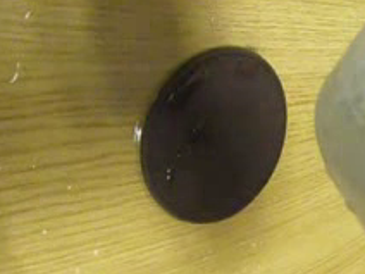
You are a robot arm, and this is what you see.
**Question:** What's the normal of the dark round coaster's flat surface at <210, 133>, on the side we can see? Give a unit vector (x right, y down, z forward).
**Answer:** (0.66, 0.29, -0.69)

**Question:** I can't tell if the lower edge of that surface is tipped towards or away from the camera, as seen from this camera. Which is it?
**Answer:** away

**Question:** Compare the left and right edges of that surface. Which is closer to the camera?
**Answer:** left

